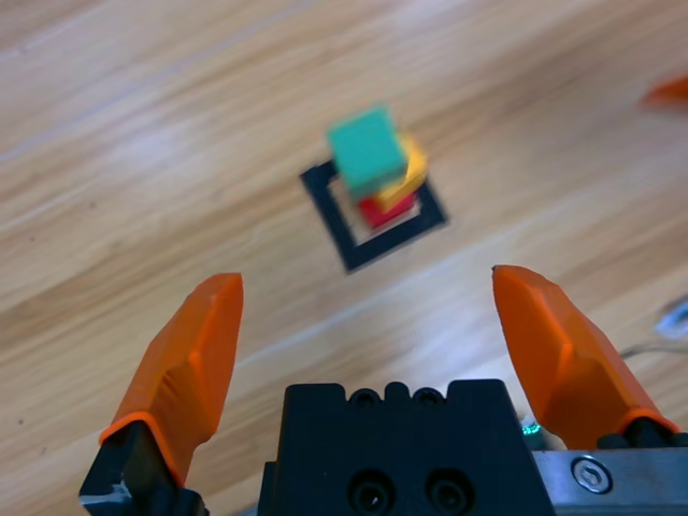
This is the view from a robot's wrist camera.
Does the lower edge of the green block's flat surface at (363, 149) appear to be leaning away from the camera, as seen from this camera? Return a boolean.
false
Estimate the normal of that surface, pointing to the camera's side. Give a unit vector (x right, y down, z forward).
[-0.09, -0.12, -0.99]
